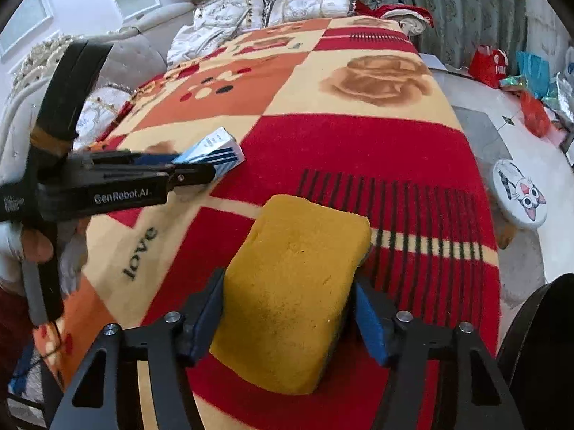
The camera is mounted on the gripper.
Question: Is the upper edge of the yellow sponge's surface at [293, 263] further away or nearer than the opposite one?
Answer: Further away

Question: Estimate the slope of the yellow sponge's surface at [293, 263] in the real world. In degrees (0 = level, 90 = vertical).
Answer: 6 deg

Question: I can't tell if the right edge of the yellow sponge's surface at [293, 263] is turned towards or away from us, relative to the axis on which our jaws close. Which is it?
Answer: Towards us

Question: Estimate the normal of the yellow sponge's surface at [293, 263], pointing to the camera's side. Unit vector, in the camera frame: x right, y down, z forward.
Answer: [-0.14, -0.50, -0.86]

